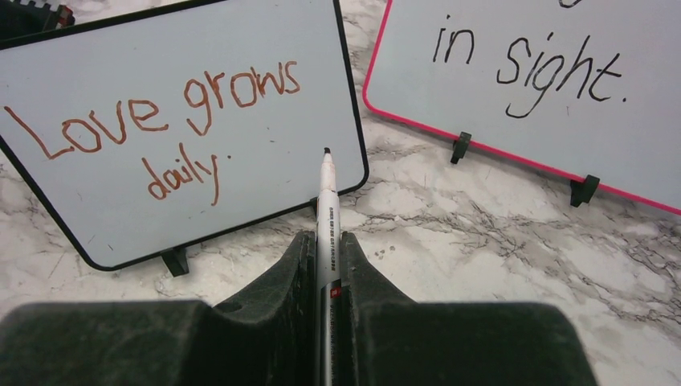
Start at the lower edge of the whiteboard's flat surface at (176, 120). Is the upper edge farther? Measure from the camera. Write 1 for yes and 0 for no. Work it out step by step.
Normal (right, down, forward): [0.29, 0.42, -0.86]
Result: 0

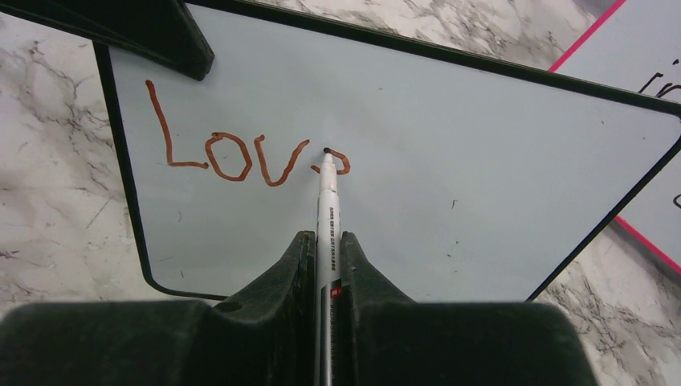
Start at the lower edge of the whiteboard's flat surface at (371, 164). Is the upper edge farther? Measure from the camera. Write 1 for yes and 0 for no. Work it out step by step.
Normal (right, down, forward): [0.01, 0.63, -0.77]
Result: 0

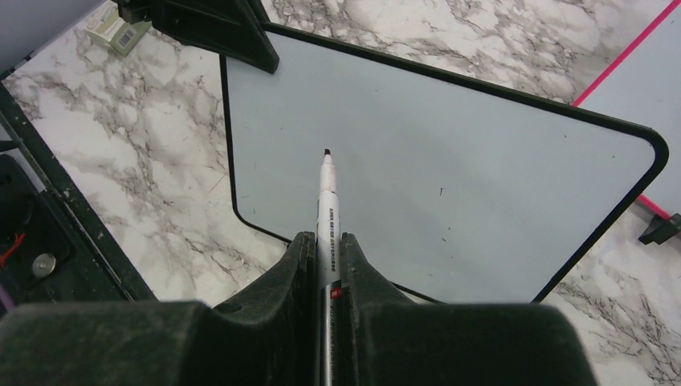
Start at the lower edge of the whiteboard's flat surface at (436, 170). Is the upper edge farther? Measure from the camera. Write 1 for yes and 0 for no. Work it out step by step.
Normal (right, down, forward): [-0.35, 0.55, -0.76]
Result: 0

